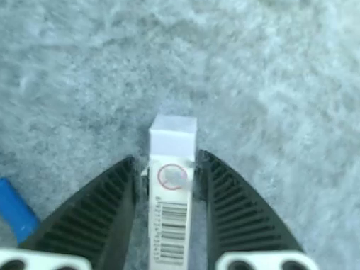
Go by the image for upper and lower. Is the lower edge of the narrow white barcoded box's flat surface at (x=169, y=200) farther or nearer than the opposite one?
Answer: Farther.
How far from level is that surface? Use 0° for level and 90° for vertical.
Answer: 5 degrees.
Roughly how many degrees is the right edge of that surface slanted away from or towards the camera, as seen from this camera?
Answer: Towards the camera by 7 degrees.
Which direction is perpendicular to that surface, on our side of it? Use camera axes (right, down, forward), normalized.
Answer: [-0.07, 0.45, -0.89]
